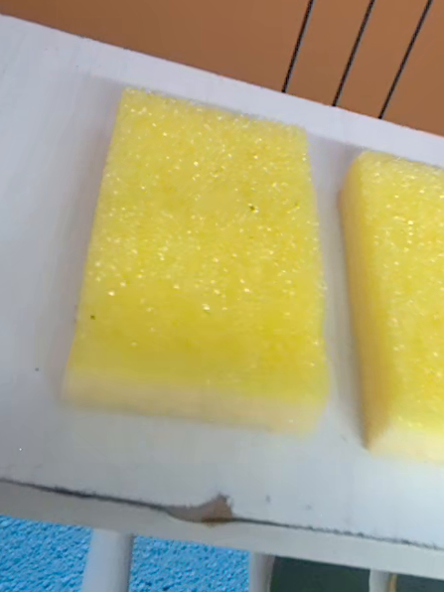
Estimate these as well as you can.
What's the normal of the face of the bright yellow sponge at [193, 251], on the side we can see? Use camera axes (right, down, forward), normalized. [0.21, -0.66, -0.72]
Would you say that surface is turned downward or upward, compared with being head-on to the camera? up
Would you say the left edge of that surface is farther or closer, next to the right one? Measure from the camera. closer
